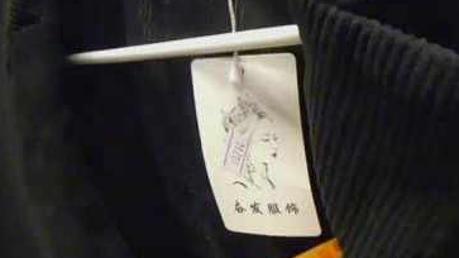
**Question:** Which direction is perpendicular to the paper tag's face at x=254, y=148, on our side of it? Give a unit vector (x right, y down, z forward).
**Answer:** x=-0.47, y=0.29, z=-0.84

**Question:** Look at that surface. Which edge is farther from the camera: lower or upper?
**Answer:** The lower edge.

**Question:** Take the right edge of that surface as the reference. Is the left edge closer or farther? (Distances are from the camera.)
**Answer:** Farther.

